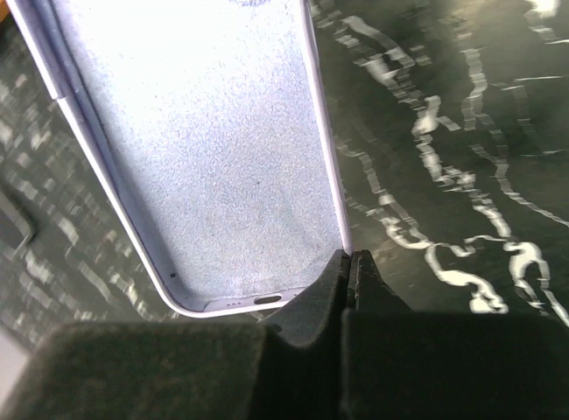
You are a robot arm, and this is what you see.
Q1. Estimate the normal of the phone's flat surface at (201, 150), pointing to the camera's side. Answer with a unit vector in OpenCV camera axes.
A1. x=-0.17, y=0.46, z=-0.87

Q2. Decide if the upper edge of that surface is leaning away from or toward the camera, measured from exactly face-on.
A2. Toward the camera

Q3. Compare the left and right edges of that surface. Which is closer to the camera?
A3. The right edge

